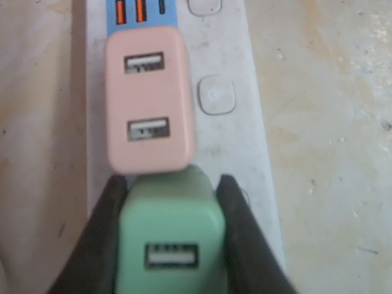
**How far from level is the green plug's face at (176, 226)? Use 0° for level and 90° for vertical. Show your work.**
Normal (right, down, forward): x=0.07, y=0.20, z=-0.98
Up: x=-0.04, y=0.09, z=-1.00
Result: 9°

